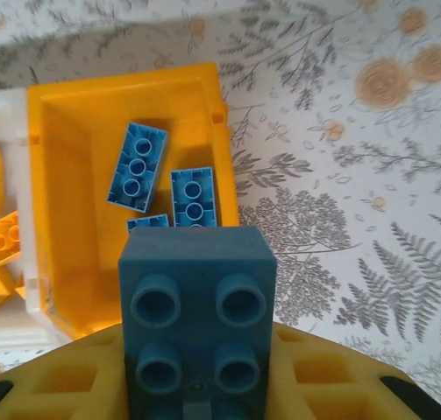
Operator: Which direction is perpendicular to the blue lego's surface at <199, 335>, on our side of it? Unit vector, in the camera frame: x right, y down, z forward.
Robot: [0.08, 0.22, -0.97]
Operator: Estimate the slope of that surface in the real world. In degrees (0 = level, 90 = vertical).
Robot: 16 degrees
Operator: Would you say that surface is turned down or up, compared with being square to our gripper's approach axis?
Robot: Up
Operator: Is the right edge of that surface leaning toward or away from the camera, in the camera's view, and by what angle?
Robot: 1 degree away
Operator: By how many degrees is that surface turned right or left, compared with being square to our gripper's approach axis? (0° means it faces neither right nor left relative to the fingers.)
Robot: 1 degree left
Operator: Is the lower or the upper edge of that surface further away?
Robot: Lower
